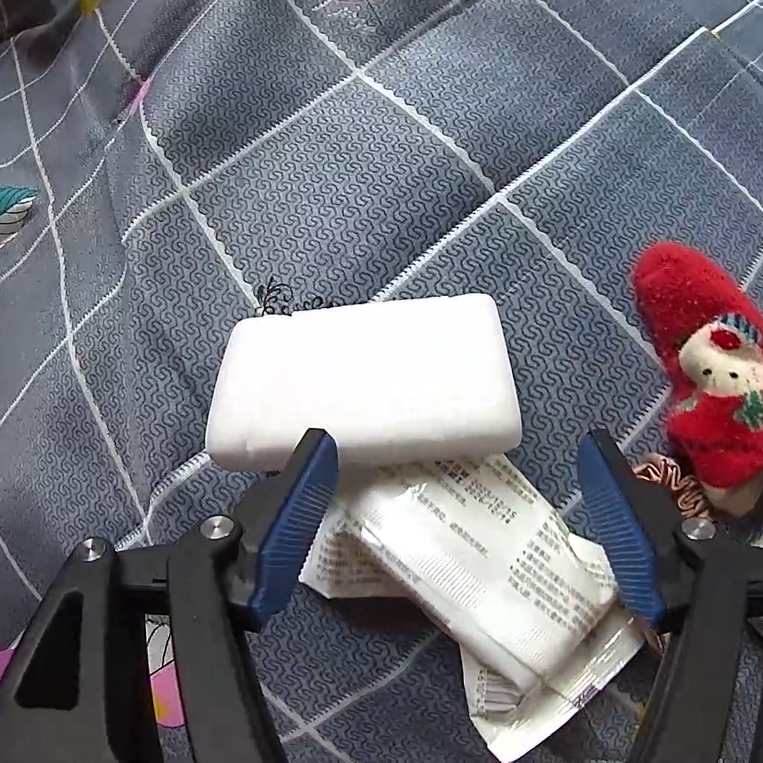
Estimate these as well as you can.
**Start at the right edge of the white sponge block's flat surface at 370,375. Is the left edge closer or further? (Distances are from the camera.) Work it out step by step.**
Normal (right, down, forward): (-0.17, -0.49, -0.85)
Result: further

